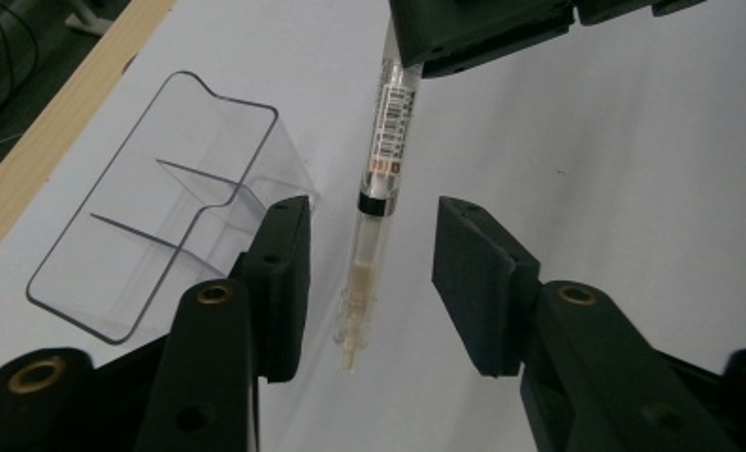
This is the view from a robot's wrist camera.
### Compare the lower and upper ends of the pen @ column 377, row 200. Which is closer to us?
upper

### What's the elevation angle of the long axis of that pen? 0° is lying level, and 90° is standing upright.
33°

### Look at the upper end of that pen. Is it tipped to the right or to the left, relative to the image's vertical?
right

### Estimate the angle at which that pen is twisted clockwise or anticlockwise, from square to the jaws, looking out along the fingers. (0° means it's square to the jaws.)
9° clockwise

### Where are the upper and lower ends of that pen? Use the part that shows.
column 408, row 21 and column 347, row 368

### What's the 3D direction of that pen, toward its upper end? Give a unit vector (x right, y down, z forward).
(0.17, -0.97, -0.19)

